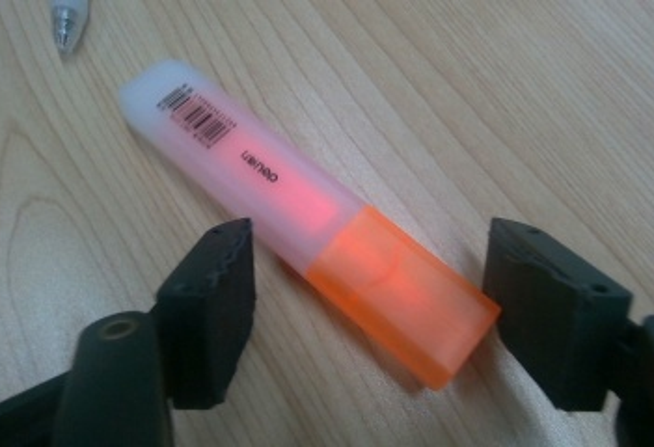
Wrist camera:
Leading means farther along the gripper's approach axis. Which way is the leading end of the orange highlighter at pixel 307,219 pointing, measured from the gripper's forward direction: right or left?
left

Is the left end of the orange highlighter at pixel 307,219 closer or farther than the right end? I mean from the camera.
farther

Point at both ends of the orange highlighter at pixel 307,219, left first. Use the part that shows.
134,73 and 469,357

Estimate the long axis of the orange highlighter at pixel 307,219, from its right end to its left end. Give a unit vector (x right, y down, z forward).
(-0.73, -0.61, 0.31)

